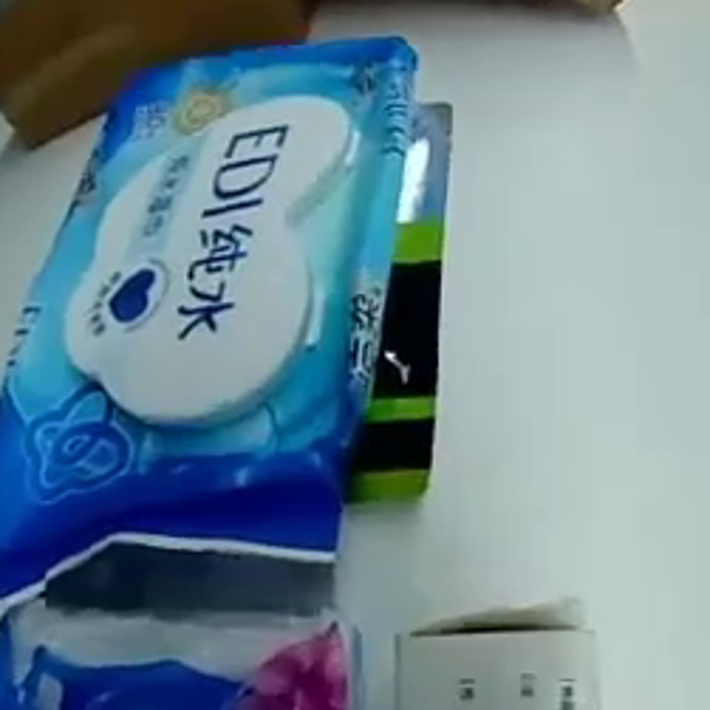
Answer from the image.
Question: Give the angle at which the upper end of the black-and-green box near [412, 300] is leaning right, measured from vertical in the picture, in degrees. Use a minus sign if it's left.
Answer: 6

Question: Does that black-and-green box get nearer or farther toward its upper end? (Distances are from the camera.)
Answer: farther

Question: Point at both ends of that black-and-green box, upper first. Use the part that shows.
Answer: [441, 103] and [395, 504]

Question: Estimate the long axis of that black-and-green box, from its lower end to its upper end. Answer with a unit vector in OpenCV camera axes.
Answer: [0.09, -0.85, 0.52]

